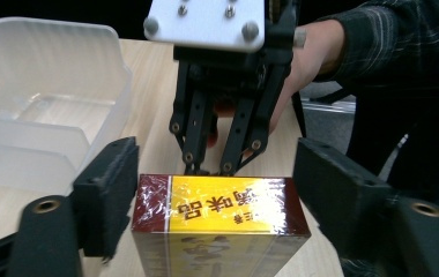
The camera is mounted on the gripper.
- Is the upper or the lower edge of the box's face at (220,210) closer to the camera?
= lower
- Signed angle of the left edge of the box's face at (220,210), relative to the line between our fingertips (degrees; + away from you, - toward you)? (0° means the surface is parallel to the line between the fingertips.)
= -2
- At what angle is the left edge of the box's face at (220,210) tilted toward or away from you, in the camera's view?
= toward by 7 degrees
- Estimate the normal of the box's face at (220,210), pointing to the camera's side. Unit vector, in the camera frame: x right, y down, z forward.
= [0.11, -0.63, -0.77]
